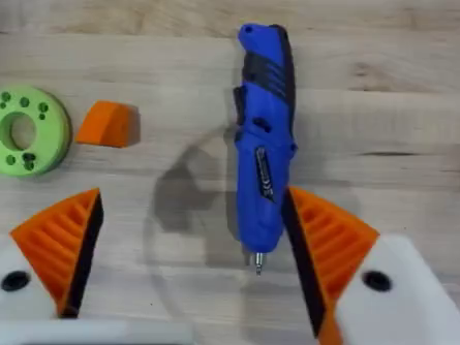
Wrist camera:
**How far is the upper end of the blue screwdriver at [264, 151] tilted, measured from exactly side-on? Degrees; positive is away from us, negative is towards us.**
5

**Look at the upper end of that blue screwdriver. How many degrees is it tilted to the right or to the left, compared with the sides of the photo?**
right by 2 degrees

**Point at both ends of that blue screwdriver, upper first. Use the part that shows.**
[268, 23] and [260, 274]

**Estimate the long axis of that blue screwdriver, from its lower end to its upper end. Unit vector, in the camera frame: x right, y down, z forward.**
[0.03, -1.00, 0.02]

